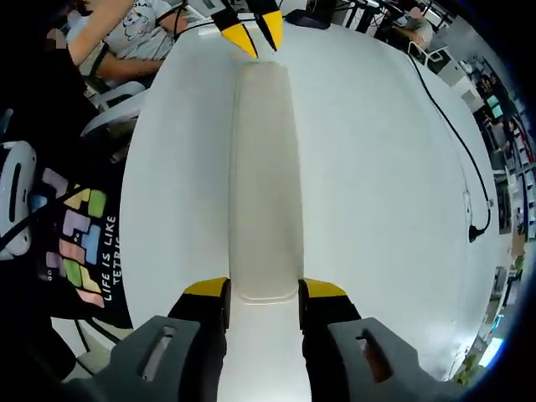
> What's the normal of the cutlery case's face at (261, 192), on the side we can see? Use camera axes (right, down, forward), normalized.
x=0.05, y=-0.15, z=-0.99
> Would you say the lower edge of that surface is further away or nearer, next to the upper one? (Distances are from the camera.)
nearer
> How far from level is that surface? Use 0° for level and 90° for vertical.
2°
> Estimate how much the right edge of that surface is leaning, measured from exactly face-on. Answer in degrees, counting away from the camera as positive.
1
